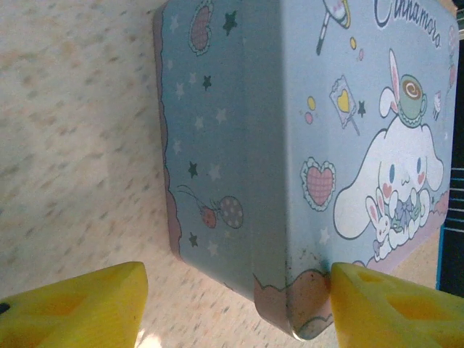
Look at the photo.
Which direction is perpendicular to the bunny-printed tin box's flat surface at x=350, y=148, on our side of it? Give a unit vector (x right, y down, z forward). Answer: (0.64, 0.07, -0.76)
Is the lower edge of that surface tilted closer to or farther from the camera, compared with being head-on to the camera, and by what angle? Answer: 2° farther
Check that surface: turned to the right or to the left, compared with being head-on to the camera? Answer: right
